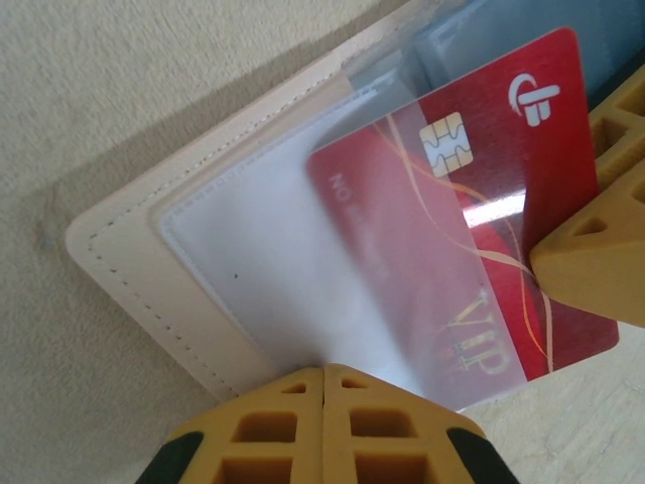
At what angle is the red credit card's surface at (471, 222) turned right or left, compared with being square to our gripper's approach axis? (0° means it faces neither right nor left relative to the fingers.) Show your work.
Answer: Normal (right, down, forward): x=0.09, y=0.42, z=-0.90
Fingers: x=0.00, y=-0.44, z=0.90
Result: 5° right
